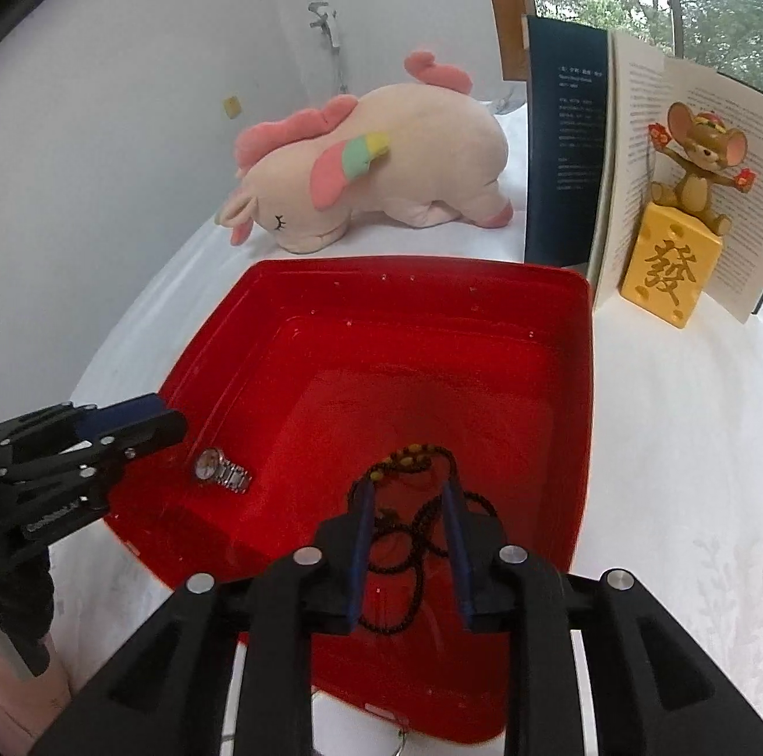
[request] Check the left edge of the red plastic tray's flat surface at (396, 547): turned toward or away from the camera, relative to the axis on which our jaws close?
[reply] away
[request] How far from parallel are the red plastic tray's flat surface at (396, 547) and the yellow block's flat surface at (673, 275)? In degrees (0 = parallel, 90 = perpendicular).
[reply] 83°
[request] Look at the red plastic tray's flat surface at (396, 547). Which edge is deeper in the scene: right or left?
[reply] left
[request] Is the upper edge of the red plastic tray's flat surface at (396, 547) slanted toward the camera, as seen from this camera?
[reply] no
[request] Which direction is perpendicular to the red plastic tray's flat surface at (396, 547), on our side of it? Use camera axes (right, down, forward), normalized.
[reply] x=-0.26, y=-0.58, z=-0.77
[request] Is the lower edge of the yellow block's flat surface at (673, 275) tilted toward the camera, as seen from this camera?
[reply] no
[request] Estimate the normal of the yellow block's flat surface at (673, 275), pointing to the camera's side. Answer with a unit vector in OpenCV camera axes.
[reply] x=-0.69, y=0.62, z=-0.38
